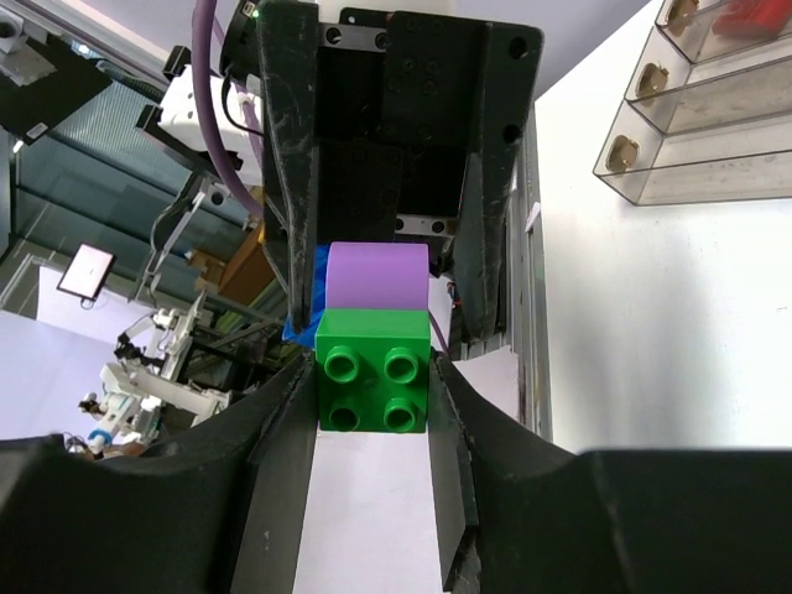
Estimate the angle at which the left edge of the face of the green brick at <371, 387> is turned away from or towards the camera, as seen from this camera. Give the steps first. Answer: Normal (right, down, forward): (-0.01, 0.31, -0.95)
Result: away from the camera by 4 deg
